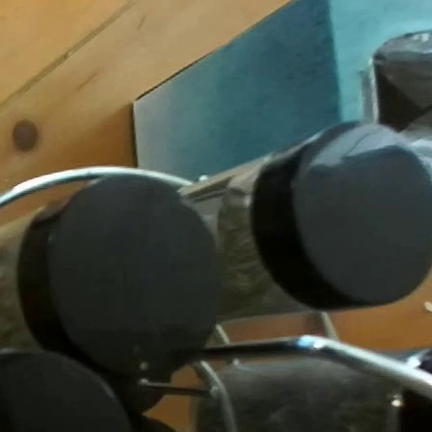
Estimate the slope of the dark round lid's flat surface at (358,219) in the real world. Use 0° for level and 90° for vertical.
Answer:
4°
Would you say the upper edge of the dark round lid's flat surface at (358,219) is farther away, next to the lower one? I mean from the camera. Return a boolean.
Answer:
True
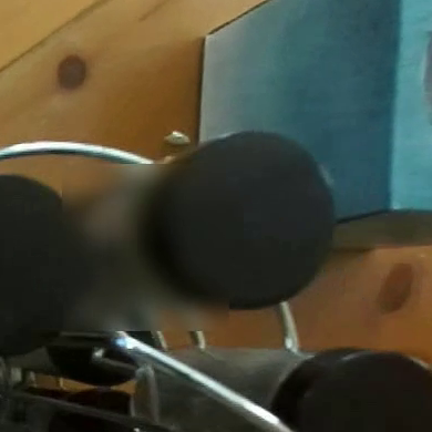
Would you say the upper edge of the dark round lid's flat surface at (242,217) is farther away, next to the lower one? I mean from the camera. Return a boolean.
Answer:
True
